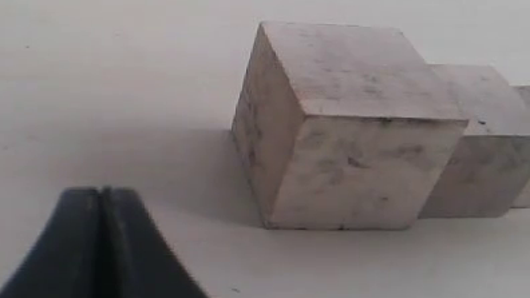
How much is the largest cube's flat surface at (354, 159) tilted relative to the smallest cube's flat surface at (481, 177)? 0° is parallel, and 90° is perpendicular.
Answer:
1°.
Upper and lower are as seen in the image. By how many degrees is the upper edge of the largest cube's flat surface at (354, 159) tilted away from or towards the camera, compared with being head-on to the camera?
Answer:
Towards by 48°.
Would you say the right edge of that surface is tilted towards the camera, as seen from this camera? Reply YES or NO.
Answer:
NO
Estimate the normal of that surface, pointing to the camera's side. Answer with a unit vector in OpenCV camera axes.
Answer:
x=0.20, y=0.70, z=-0.68
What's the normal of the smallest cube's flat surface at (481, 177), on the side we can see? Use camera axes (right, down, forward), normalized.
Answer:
x=0.22, y=0.71, z=-0.67
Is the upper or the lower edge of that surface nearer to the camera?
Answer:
Upper.
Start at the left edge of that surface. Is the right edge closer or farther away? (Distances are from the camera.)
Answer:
Farther away.
